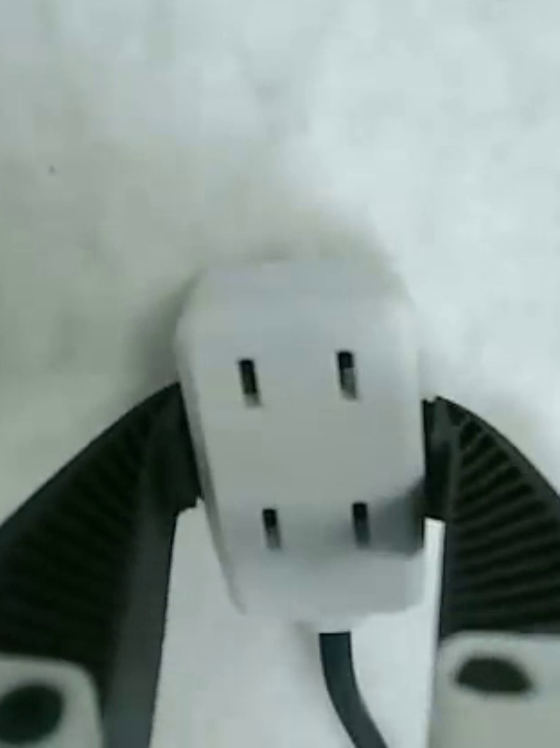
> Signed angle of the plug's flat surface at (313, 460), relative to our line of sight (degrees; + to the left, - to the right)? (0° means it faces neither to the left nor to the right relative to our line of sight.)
2
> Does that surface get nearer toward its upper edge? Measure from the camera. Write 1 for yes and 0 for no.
1
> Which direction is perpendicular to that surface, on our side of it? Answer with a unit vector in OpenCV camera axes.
x=-0.06, y=0.50, z=-0.86
